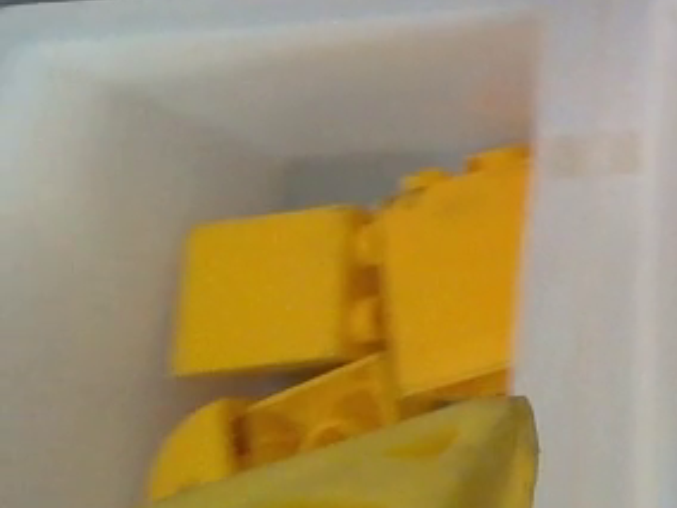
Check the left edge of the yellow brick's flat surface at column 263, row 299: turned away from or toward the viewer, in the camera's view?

Away

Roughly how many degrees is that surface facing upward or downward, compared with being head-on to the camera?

10 degrees up

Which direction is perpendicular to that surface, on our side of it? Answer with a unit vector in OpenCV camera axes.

x=-0.53, y=-0.18, z=-0.83

